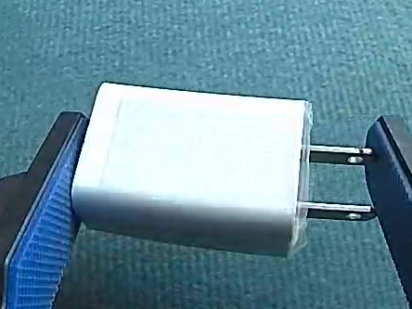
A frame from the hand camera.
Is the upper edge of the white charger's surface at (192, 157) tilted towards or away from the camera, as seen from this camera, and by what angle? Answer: 23 degrees away
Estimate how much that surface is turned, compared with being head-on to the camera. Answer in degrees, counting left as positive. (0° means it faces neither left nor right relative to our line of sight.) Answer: 5
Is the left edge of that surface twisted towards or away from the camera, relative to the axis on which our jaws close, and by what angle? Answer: 2 degrees away
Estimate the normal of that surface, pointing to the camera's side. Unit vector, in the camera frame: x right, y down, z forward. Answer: (-0.06, -0.39, -0.92)
